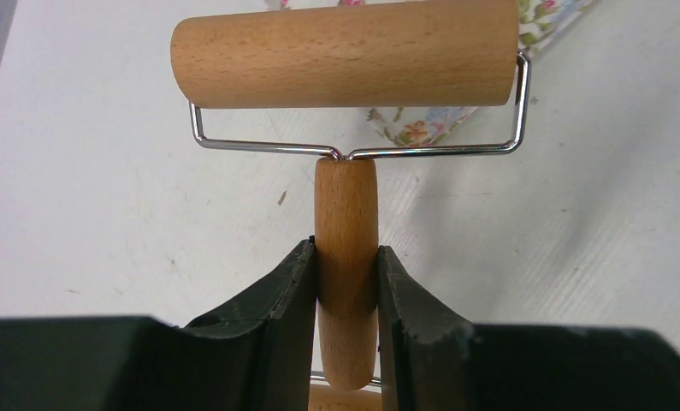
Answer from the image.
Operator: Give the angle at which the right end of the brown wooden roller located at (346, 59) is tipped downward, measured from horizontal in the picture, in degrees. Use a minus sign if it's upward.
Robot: -1
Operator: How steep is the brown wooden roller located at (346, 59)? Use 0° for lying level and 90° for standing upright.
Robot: 6 deg
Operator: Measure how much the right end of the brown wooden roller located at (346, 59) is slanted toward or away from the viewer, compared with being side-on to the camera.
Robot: toward the viewer by 18 deg
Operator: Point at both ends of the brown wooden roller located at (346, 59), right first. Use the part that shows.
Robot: (516, 58) and (171, 63)
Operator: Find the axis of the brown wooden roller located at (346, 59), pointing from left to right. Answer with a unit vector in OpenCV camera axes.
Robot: x=0.96, y=0.07, z=-0.26
